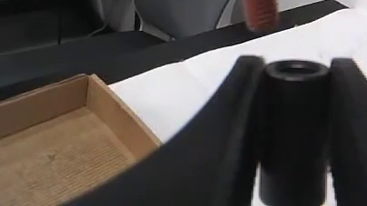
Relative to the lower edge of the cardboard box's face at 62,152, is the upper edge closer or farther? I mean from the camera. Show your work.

Normal (right, down, forward): x=-0.01, y=-0.79, z=-0.62
Result: Farther

